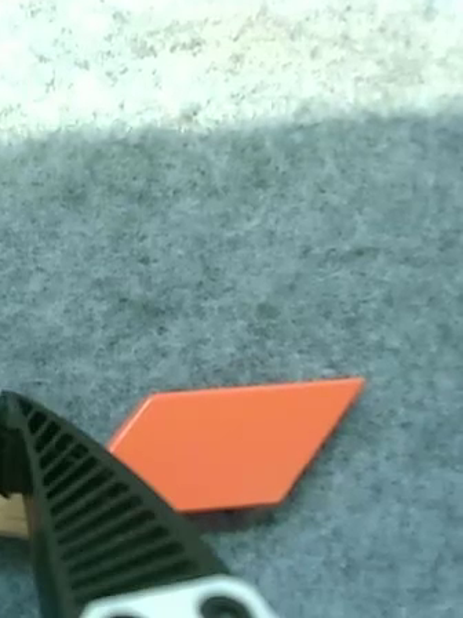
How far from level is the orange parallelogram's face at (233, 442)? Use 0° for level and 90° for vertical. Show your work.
Normal (right, down, forward): (0.32, -0.16, -0.93)
Up: (0.28, -0.22, -0.93)
Result: 4 degrees
